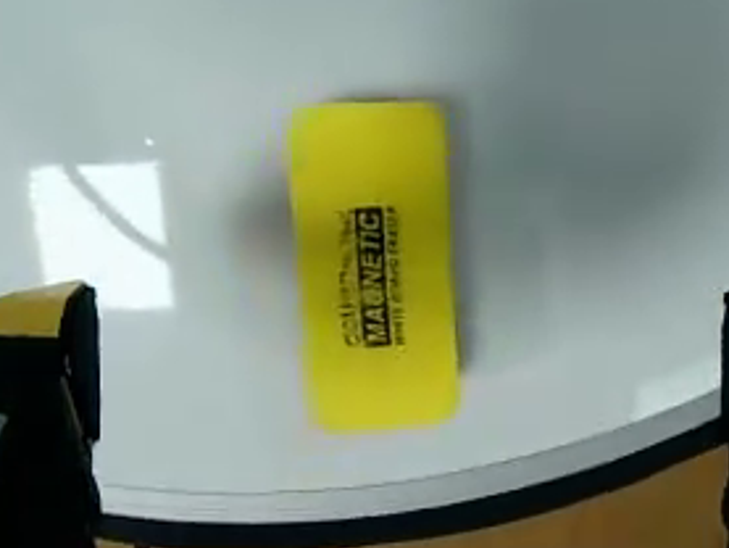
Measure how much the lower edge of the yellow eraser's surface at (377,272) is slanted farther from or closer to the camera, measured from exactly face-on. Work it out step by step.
Normal (right, down, forward): (0.05, 0.22, -0.97)
Result: Farther from the camera by 13°
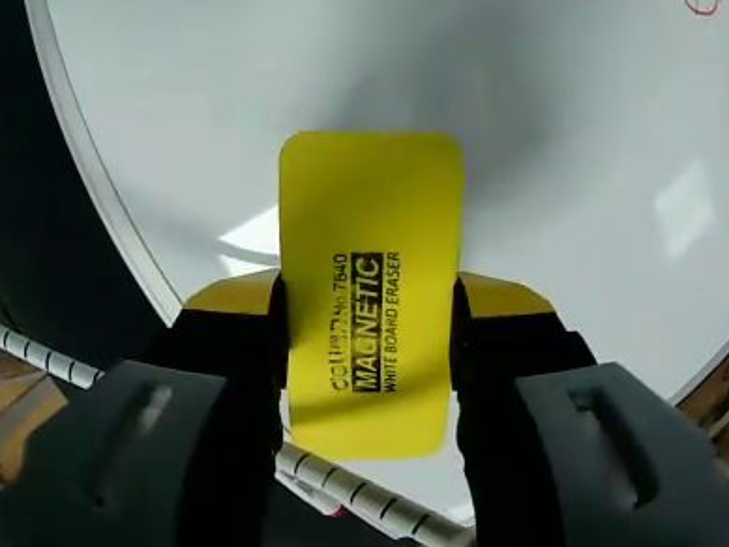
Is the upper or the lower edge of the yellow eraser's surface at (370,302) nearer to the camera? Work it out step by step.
Normal (right, down, forward): (-0.01, 0.31, -0.95)
Result: The upper edge
